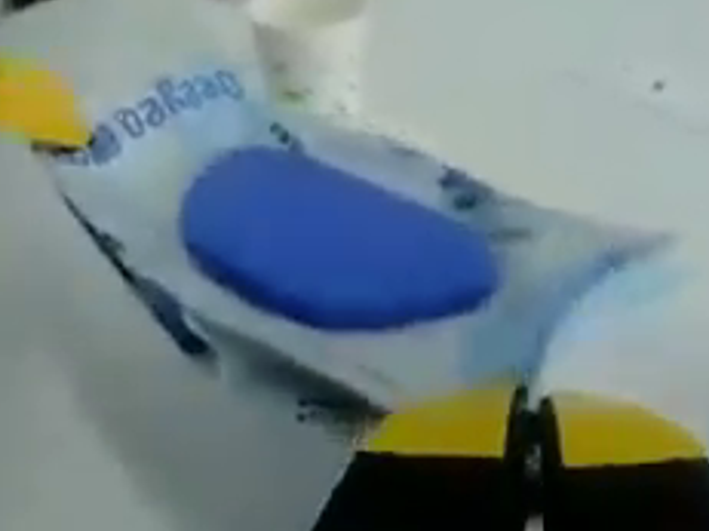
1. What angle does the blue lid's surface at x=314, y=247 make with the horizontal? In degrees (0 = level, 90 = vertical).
3°
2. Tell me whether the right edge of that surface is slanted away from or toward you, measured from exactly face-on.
Toward me
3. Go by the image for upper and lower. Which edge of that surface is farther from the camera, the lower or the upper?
The upper edge
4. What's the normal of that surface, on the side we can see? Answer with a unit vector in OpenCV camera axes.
x=-0.10, y=-0.66, z=-0.74
